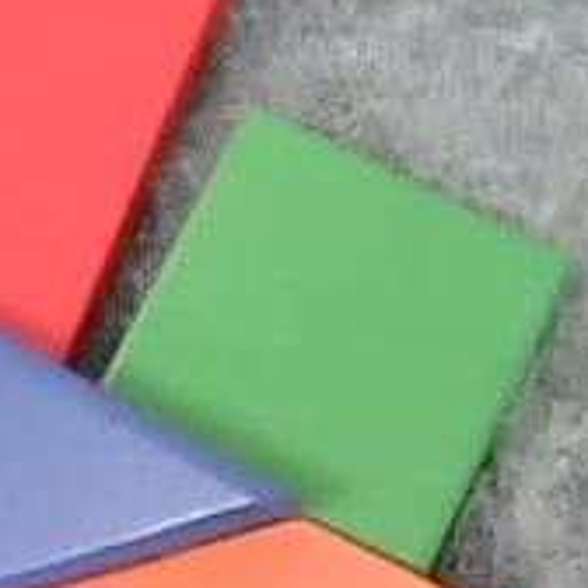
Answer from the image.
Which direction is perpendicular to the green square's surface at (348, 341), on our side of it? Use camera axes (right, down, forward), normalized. (0.00, -0.39, -0.92)
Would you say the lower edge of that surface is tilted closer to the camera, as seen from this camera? yes
